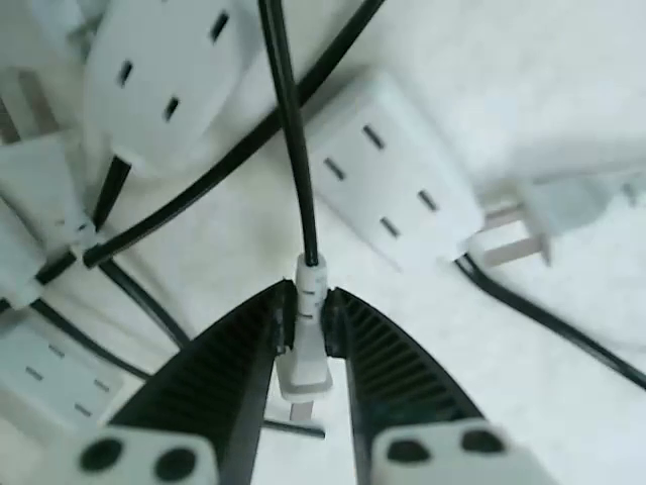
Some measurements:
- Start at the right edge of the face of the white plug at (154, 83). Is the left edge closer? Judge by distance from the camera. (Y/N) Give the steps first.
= Normal (right, down, forward): x=-0.15, y=0.56, z=-0.81
Result: N
